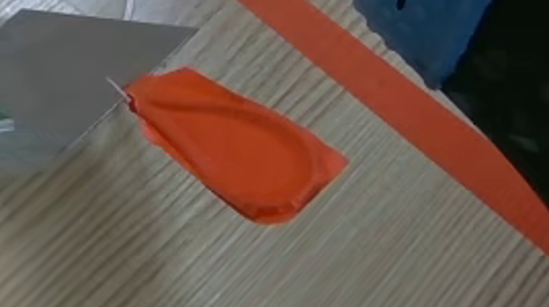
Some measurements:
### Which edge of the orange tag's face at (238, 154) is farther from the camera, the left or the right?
The left edge

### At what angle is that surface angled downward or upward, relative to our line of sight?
Upward by 37°

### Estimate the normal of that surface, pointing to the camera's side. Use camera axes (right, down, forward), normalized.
x=-0.33, y=-0.57, z=-0.75

